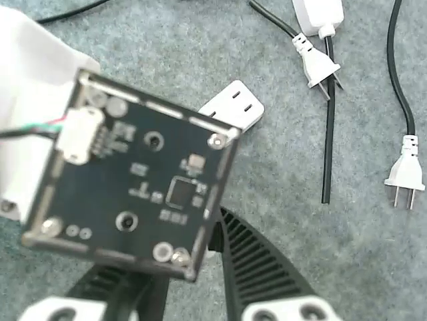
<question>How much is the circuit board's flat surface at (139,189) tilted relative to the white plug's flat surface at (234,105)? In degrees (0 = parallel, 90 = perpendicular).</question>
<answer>15°</answer>
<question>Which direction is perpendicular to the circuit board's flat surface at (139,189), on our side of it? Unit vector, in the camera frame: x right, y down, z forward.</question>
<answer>x=0.20, y=0.03, z=-0.98</answer>
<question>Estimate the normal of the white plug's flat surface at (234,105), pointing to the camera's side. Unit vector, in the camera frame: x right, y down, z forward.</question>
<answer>x=0.06, y=-0.18, z=-0.98</answer>
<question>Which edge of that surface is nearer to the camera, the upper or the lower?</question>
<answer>lower</answer>
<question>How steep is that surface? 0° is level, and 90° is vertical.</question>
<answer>3°</answer>
